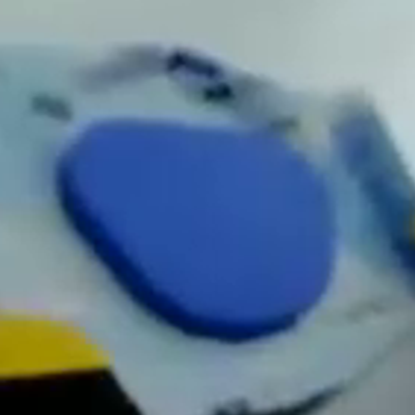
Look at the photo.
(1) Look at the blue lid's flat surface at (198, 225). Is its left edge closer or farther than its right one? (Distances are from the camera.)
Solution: Closer.
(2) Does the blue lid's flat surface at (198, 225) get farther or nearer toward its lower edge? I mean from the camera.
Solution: Nearer.
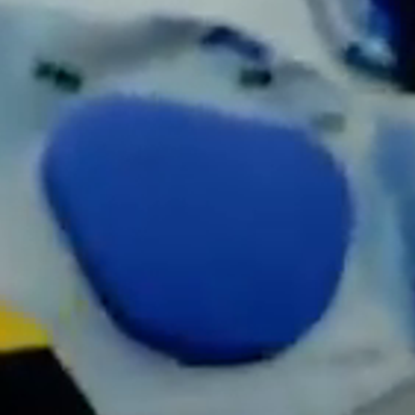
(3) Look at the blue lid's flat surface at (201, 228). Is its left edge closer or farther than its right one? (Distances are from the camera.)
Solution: Closer.
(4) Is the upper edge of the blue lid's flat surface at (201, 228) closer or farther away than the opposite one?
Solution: Farther away.
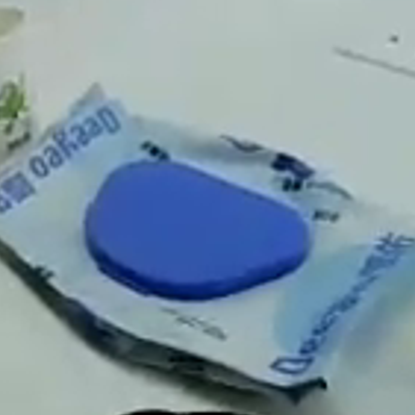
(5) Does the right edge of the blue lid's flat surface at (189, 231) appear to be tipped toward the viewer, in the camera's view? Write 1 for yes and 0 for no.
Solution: 1
